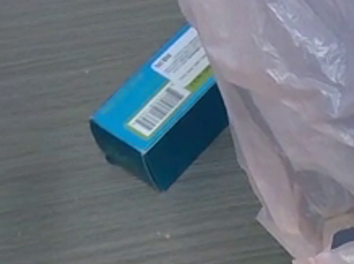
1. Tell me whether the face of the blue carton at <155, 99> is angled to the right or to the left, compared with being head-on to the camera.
to the left
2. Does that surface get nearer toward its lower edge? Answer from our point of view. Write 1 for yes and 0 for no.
1
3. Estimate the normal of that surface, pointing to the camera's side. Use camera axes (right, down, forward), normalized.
x=-0.19, y=-0.61, z=-0.77
